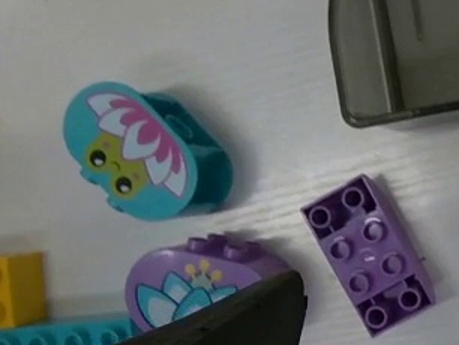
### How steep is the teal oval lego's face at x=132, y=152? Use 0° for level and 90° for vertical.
0°

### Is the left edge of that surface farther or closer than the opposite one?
farther

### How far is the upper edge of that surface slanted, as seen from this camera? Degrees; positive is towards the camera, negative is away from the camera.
-2

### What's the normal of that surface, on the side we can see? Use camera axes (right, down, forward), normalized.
[-0.44, 0.00, -0.90]

